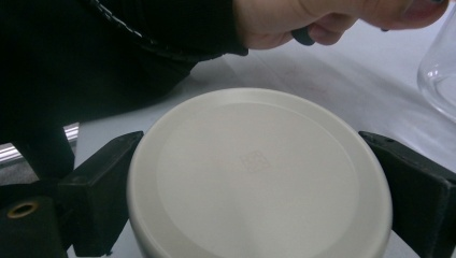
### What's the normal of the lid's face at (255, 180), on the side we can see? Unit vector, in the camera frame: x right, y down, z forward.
[0.02, -0.67, -0.74]

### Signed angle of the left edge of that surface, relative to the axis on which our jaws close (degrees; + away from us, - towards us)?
-1

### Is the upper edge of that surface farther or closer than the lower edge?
farther

